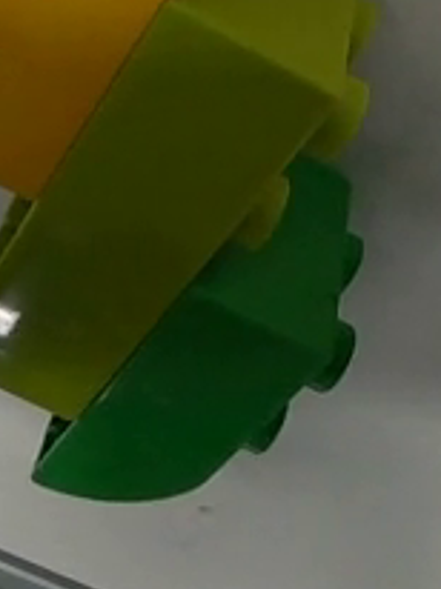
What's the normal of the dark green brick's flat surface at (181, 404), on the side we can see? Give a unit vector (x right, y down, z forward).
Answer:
x=-0.10, y=0.72, z=-0.69
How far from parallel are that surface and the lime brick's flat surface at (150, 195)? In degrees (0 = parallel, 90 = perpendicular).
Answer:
0 deg.
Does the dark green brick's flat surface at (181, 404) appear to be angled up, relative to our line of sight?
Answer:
No.
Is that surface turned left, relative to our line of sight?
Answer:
Yes.
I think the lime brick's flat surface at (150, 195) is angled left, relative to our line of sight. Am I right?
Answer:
Yes.
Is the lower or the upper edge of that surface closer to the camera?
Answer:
Upper.
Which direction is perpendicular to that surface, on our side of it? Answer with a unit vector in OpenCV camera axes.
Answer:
x=-0.11, y=0.72, z=-0.69
